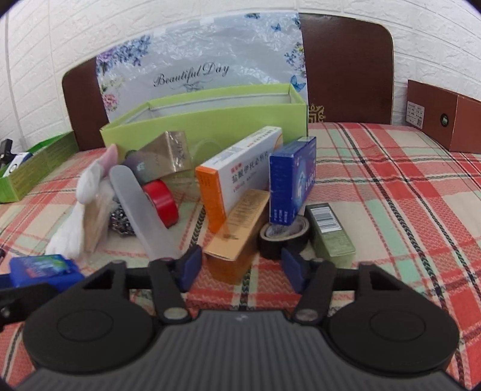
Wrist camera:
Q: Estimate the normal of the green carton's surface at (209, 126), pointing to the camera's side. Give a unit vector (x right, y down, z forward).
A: x=-0.10, y=0.58, z=-0.81
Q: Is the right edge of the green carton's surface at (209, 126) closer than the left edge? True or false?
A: true
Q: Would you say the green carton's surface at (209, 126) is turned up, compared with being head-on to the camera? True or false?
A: false
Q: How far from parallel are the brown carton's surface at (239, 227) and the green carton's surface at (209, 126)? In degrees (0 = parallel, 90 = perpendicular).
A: 88°
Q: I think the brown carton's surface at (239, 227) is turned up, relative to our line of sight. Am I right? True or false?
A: true
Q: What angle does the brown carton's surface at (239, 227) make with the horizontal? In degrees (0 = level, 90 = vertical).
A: 3°
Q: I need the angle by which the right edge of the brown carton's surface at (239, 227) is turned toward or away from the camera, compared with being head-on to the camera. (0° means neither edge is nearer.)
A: 6° toward
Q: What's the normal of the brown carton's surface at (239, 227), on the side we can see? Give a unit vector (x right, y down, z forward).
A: x=-0.07, y=-0.80, z=-0.60
